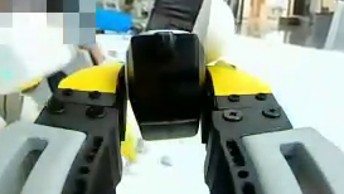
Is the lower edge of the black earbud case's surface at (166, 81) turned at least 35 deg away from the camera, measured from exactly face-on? no
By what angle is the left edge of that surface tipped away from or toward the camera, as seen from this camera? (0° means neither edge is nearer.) away by 2 deg
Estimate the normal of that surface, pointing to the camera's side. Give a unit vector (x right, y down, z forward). (-0.02, 0.33, -0.95)
